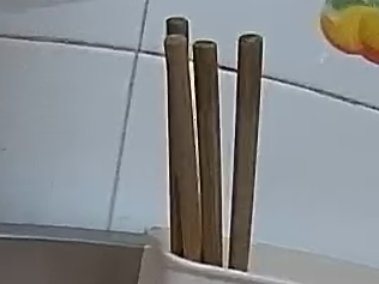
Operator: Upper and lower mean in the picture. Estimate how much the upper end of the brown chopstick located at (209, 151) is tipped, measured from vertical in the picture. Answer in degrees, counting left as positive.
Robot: 2
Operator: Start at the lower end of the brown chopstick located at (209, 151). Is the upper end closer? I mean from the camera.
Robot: Yes
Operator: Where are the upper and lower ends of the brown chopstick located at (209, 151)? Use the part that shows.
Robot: (204, 40) and (211, 265)
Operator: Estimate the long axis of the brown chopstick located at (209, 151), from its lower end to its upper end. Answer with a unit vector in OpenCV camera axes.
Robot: (-0.03, -0.87, -0.49)
